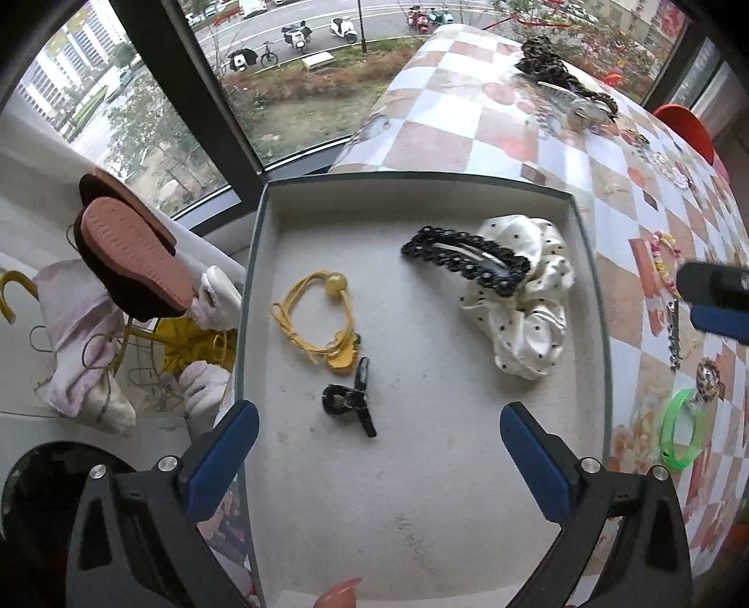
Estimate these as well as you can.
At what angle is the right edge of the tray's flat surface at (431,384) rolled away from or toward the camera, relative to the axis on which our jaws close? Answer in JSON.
{"direction": "toward", "degrees": 3}
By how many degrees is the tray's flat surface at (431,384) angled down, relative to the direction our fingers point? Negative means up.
-28
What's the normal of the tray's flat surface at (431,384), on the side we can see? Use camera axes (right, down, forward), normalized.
(-0.05, -0.27, -0.96)
